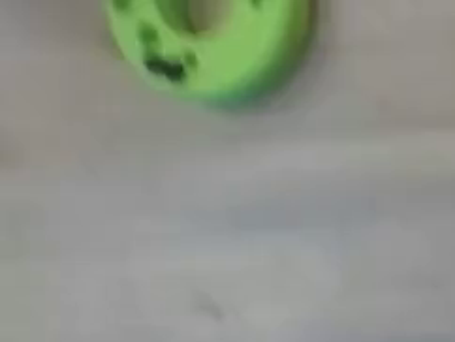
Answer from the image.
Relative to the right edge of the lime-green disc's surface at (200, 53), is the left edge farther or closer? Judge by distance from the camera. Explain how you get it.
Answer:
Normal (right, down, forward): x=-0.56, y=-0.05, z=-0.83
Result: Farther.
